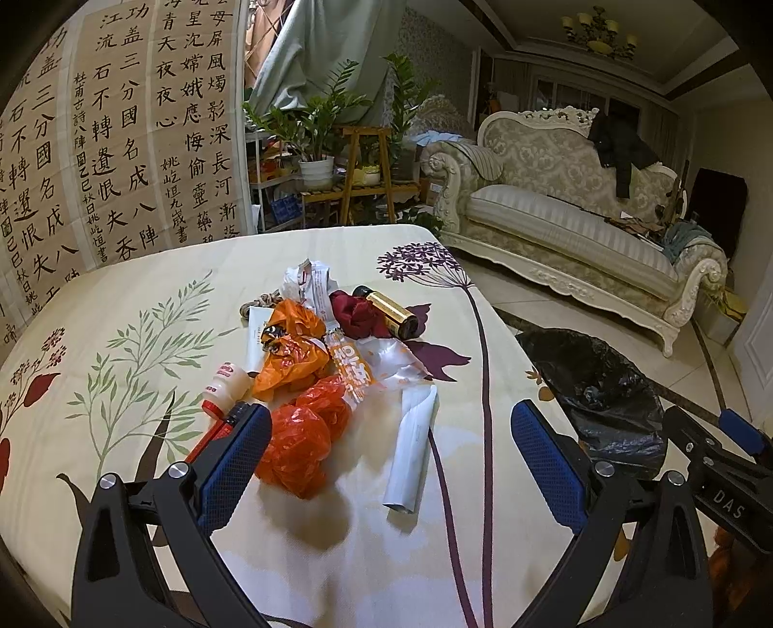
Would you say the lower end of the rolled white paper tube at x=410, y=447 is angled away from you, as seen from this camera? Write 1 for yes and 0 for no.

0

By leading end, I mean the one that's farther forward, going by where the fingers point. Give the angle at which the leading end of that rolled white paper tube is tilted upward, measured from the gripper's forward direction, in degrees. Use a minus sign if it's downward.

17

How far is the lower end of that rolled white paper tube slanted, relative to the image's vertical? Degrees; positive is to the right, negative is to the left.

-9

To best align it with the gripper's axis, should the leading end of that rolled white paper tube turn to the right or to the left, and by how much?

turn it to the left by 11°

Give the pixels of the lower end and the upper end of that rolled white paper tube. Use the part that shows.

x=399, y=511 and x=420, y=382

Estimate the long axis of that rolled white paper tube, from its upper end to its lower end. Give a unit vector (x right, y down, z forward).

(-0.18, 0.49, -0.85)

